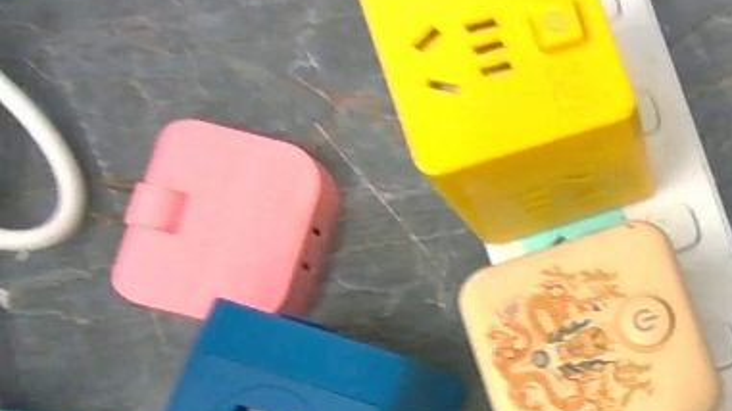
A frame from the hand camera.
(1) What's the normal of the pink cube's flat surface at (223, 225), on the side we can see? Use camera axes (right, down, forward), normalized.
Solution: x=-0.36, y=-0.32, z=-0.88
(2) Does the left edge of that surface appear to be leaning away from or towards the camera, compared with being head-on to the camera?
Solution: away
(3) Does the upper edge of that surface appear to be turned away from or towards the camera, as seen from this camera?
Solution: away
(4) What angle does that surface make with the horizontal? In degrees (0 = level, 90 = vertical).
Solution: 1°
